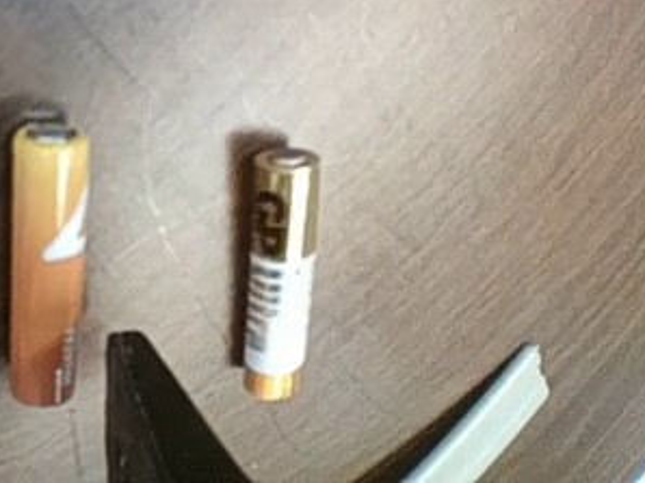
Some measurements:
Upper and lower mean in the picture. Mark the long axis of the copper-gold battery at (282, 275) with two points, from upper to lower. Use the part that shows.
(290, 150) and (268, 400)
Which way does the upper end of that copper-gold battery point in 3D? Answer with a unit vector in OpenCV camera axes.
(0.06, -0.88, -0.47)
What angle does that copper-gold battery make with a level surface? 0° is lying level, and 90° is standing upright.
1 degree
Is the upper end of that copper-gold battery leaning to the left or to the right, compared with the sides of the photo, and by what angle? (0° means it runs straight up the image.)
5 degrees right
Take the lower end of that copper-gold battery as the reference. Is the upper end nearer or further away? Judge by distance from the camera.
nearer
